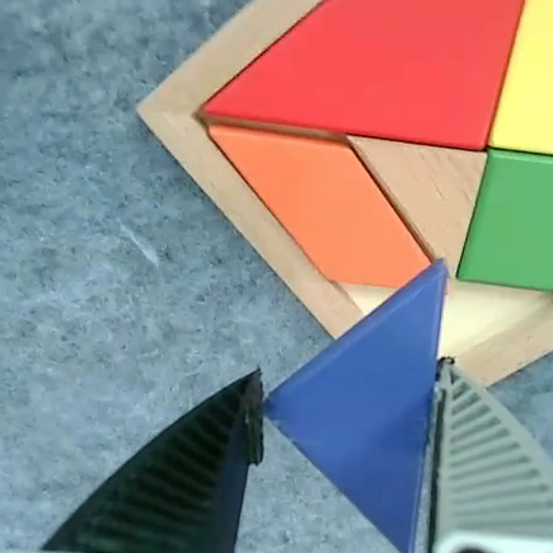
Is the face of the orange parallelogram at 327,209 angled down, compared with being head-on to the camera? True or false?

True

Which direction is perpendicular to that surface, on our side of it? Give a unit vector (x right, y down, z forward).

[-0.09, 0.43, -0.90]

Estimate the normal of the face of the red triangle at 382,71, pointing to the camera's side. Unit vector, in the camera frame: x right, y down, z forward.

[-0.10, 0.39, -0.92]

